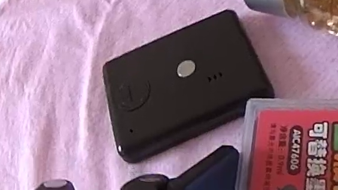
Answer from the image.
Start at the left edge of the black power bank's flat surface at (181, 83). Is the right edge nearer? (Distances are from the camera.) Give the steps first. Normal (right, down, forward): x=-0.36, y=-0.52, z=-0.78
Result: yes
